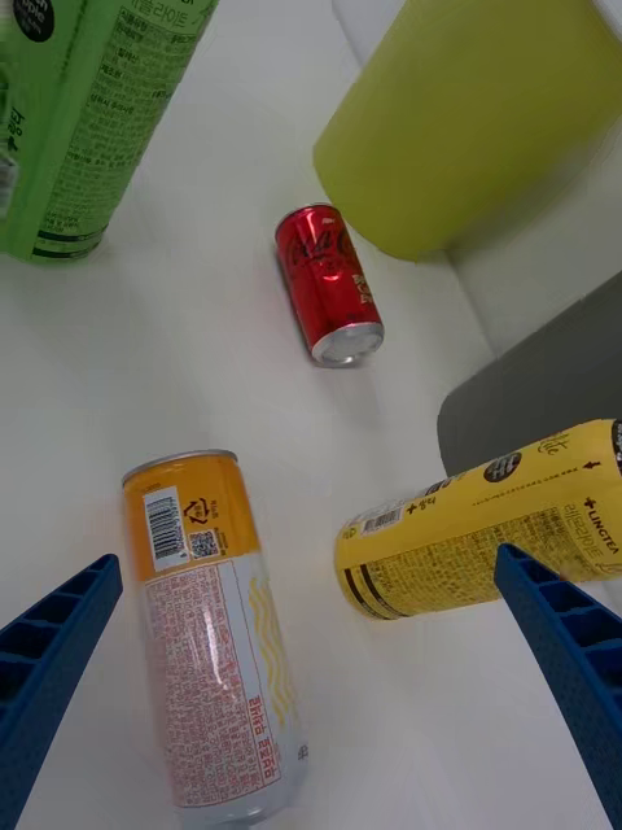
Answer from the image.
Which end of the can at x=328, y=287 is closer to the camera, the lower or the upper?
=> The lower end
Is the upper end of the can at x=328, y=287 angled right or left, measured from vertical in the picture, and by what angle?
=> Left by 19 degrees
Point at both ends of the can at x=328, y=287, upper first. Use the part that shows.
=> x=301, y=208 and x=354, y=362
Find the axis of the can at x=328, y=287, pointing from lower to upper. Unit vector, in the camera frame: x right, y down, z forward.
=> x=-0.28, y=-0.92, z=0.26
